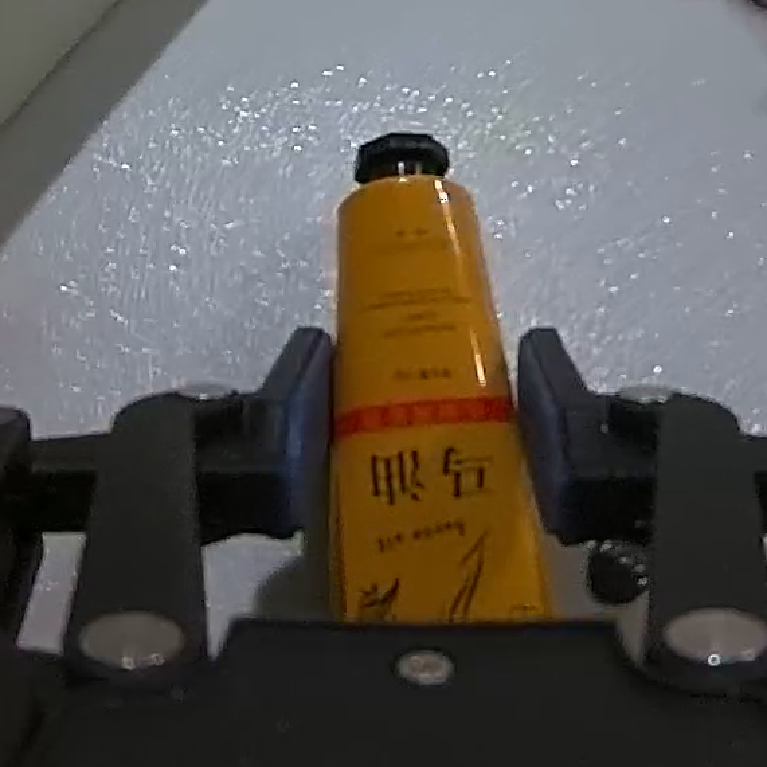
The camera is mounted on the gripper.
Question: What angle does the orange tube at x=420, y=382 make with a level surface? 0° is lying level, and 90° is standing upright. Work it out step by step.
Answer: Ends: upper x=399, y=133; lower x=442, y=630
Axis, lower to upper (right, down, forward): (-0.05, -0.83, 0.55)
Up: (-0.07, -0.42, -0.91)
Result: 8 degrees

